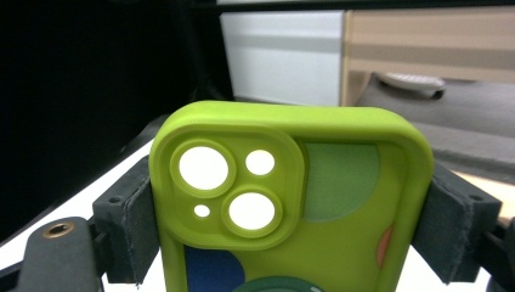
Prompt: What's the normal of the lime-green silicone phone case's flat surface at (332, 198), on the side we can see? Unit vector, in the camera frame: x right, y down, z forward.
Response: x=0.02, y=0.35, z=-0.94

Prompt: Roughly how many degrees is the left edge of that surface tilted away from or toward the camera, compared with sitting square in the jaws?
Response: 1 deg toward

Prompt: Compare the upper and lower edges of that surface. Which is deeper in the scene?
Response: lower

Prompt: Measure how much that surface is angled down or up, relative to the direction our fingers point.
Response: 3 deg down

